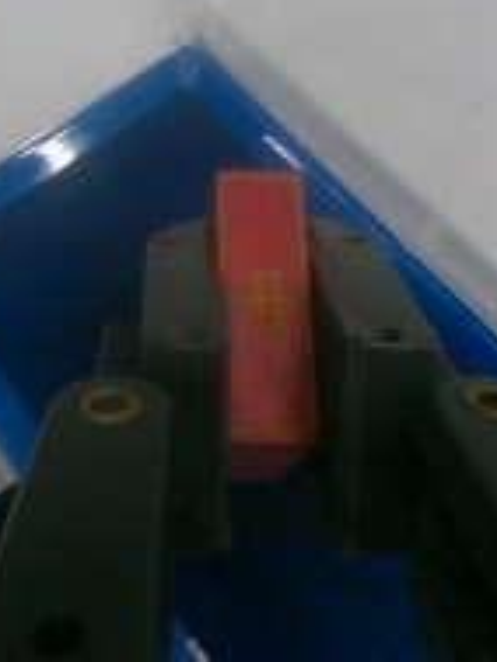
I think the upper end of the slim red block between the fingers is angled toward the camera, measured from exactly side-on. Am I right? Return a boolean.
False

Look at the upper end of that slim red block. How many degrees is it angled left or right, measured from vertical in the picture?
Left by 4°

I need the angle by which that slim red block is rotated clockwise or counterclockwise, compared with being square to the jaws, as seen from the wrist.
Counterclockwise by 2°

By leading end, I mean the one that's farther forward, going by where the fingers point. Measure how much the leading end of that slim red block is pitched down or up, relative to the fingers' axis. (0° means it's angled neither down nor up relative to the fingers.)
Up by 46°

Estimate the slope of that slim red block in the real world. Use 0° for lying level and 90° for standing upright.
1°

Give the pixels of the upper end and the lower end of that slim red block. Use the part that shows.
(256, 168) and (279, 478)

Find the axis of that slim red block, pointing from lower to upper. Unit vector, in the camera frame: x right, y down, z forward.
(-0.05, -0.94, 0.33)

